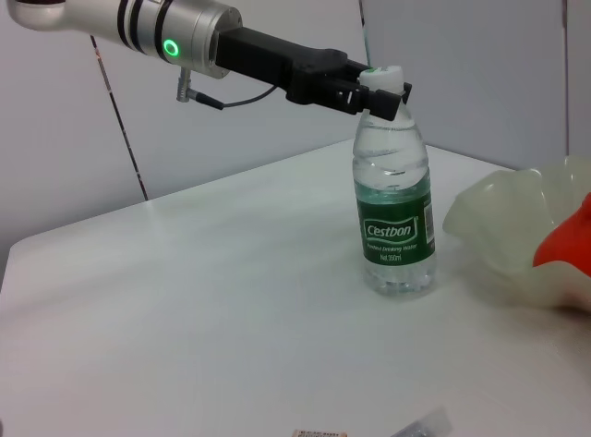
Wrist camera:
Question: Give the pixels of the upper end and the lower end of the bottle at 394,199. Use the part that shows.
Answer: 387,103 and 401,294

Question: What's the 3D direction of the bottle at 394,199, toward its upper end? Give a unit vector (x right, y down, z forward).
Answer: [-0.12, -0.95, -0.28]

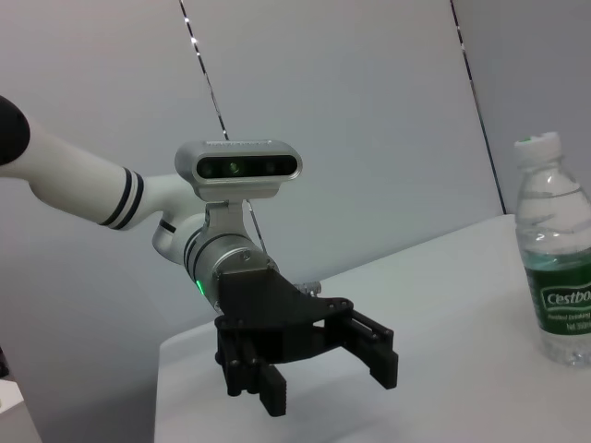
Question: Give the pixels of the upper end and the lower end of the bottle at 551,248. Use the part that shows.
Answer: 540,134 and 563,366

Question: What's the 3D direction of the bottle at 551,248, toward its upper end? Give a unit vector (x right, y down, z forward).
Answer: [-0.14, -0.98, -0.10]

